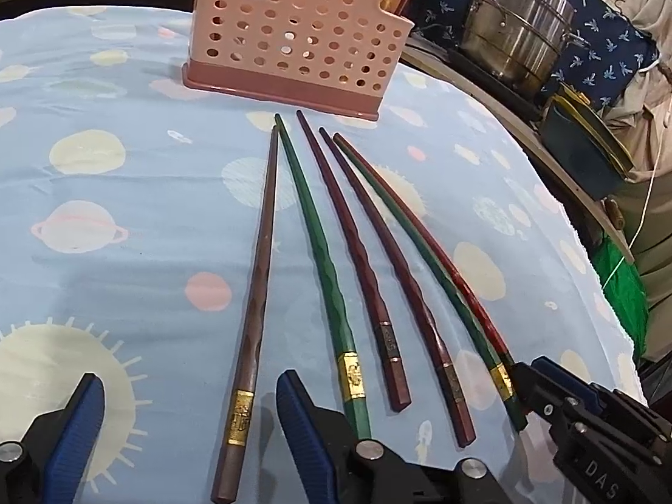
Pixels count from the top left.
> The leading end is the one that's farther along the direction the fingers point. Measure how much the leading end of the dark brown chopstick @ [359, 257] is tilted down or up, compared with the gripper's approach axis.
Up by 37°
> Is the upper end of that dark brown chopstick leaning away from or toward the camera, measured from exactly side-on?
Away
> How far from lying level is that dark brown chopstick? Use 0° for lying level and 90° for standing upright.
0°
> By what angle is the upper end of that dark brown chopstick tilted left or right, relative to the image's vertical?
Left by 19°
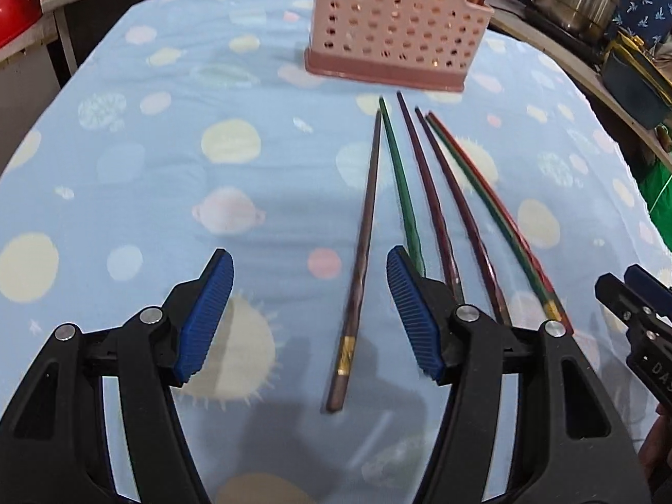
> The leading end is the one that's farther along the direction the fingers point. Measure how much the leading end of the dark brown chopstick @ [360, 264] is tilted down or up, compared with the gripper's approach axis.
Up by 31°
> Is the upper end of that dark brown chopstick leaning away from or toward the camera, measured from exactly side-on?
Away
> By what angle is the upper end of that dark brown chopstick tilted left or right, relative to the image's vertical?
Right by 9°
